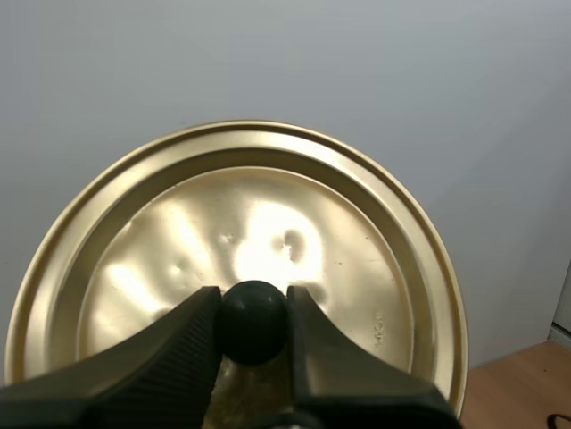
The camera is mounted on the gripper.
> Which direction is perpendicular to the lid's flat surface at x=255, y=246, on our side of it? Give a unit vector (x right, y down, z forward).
[0.13, -0.13, -0.98]
